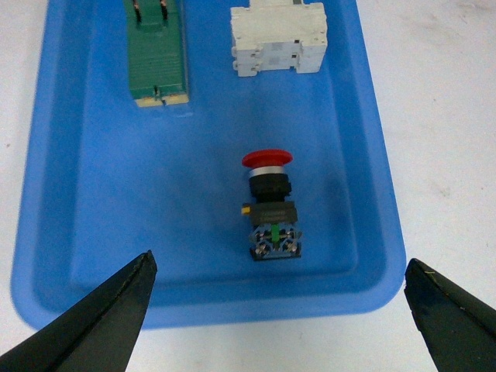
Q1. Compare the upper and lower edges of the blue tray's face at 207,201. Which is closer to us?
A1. the lower edge

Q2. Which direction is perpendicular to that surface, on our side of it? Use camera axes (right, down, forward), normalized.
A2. x=-0.01, y=-0.29, z=-0.96

